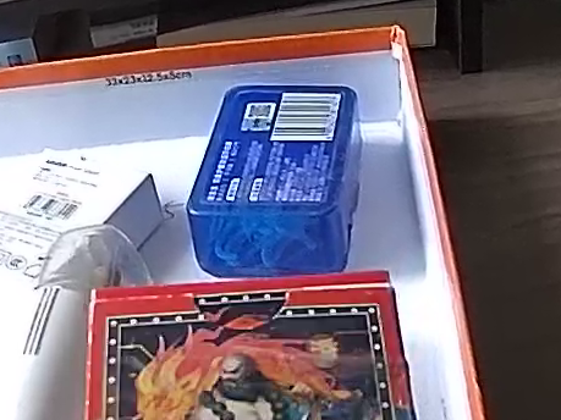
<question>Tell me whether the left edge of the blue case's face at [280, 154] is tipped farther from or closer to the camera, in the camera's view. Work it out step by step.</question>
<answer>Normal (right, down, forward): [-0.11, -0.77, -0.63]
Result: Farther from the camera.</answer>
